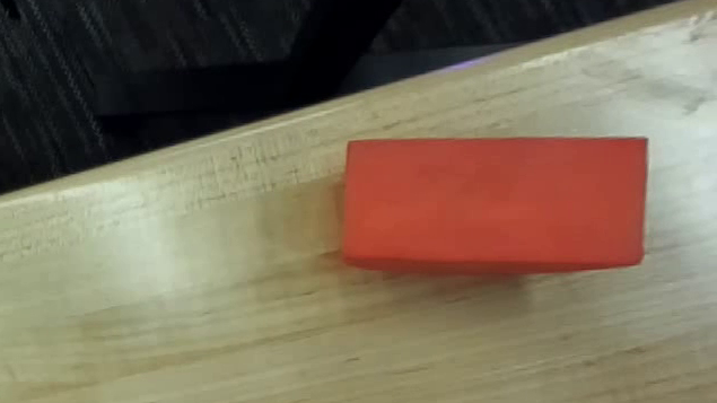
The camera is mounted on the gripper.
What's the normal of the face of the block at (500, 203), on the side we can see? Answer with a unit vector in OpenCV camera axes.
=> [0.20, -0.19, -0.96]
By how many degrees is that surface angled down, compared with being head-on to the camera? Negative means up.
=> -11
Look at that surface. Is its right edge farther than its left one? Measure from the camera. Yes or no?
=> Yes.
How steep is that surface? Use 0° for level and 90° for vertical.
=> 1 degree.
